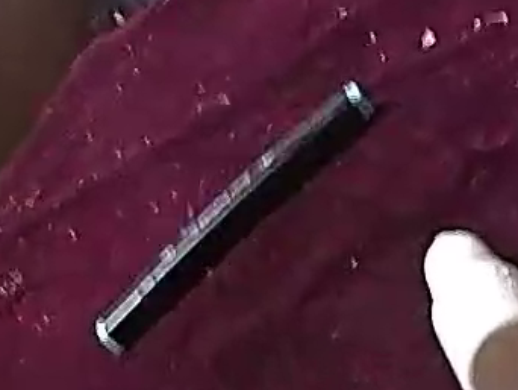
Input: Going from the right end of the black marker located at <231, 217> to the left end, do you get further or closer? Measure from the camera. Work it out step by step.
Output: Ends: left <105, 347>; right <365, 92>
Axis, right to left (right, down, forward): x=-0.73, y=0.66, z=0.17
Result: further
